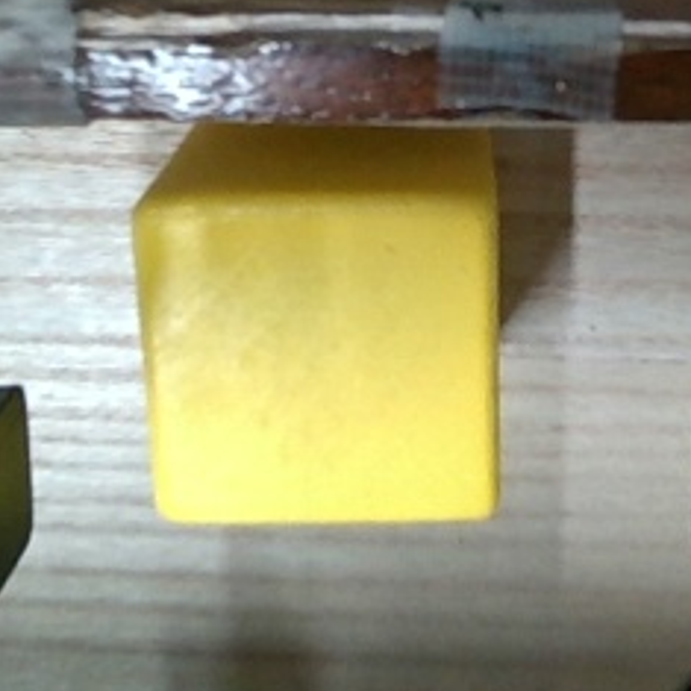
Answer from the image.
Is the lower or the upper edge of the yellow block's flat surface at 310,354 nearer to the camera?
the upper edge
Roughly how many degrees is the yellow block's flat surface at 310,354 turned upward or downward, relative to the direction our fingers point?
downward by 6°
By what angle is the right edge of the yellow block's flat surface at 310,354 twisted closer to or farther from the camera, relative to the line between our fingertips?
farther from the camera by 1°
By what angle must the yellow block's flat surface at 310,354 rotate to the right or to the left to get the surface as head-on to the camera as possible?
turn it to the right by 5°
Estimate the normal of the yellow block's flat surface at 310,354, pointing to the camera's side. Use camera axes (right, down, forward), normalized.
[-0.05, 0.49, -0.87]
